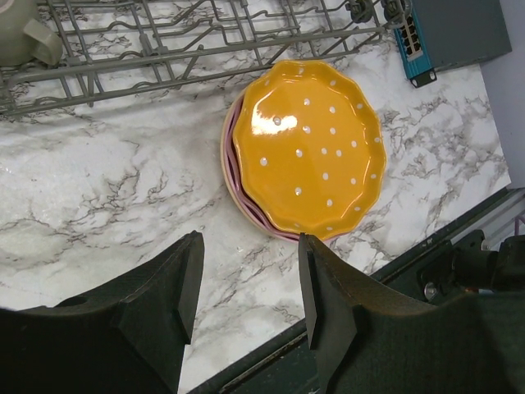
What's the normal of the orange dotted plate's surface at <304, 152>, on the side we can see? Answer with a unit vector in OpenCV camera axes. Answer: (0.44, -0.06, -0.90)
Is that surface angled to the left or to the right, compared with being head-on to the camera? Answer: Right
